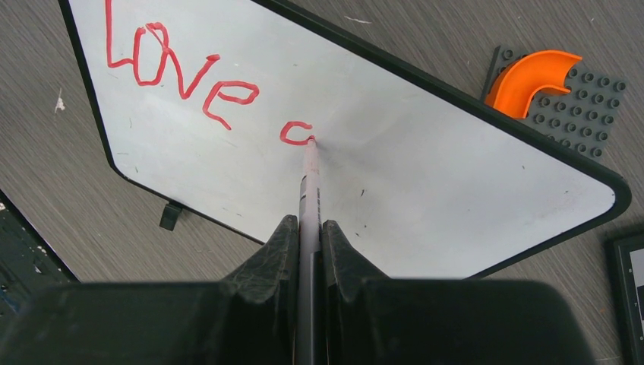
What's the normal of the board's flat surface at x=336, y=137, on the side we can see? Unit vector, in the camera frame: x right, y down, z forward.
[-0.28, 0.71, -0.65]

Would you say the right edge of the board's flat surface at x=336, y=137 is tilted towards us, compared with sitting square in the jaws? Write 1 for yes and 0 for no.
1

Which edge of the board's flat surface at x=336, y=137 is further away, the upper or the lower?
Lower

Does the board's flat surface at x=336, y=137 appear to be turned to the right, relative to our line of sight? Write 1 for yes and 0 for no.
0

